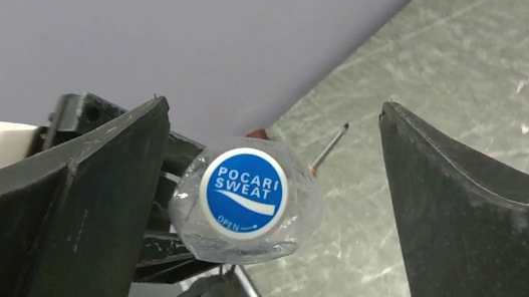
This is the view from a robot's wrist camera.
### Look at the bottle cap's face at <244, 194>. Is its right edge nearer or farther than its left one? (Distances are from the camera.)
Nearer.

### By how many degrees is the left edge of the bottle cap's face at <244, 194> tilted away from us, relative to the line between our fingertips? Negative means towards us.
3

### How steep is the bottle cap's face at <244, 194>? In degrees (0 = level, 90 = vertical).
37°.

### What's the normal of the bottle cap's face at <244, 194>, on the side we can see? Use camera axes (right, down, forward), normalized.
[-0.11, 0.04, -0.99]

